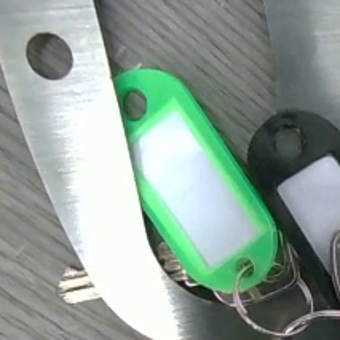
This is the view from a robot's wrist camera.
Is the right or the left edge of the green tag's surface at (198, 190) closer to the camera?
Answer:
the right edge
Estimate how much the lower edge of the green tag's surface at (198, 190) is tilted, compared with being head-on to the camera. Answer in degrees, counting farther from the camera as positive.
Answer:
-2
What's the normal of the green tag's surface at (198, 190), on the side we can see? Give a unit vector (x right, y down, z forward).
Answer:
(-0.37, -0.06, -0.93)
